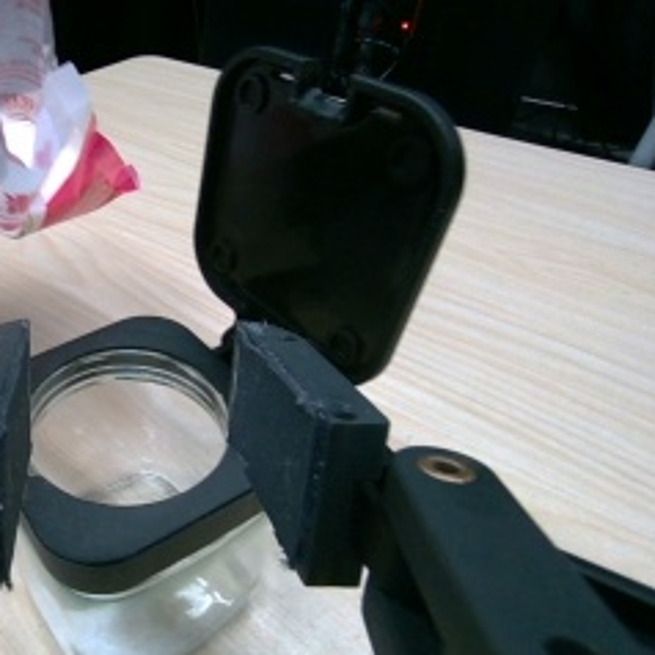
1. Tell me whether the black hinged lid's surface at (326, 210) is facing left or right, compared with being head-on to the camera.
left
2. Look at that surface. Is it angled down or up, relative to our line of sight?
down
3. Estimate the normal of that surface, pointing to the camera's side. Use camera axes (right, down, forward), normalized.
x=-0.71, y=0.26, z=-0.66
